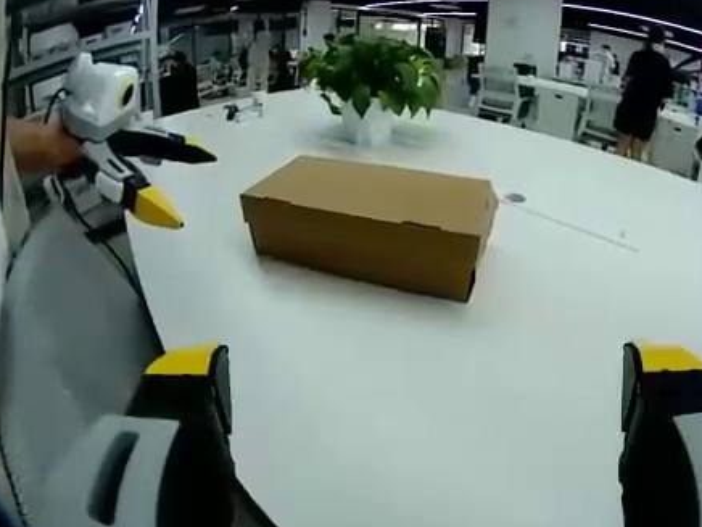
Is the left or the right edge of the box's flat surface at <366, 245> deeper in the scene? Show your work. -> Normal (right, down, forward): x=-0.41, y=0.58, z=-0.70
Result: left
